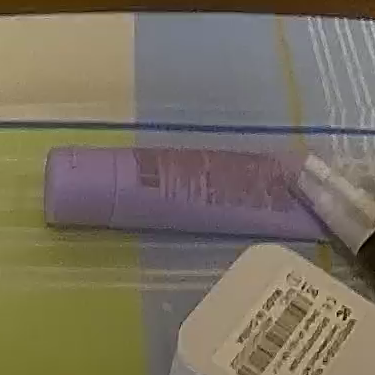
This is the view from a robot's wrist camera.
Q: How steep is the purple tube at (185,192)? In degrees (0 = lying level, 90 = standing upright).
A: 10°
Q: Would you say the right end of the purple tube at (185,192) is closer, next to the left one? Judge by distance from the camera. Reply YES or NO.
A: NO
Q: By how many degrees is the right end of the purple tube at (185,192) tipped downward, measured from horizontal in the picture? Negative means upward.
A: 2
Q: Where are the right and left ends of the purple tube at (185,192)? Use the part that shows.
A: (327,200) and (44,188)
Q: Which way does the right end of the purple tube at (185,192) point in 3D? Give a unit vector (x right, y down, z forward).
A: [0.94, 0.04, 0.34]
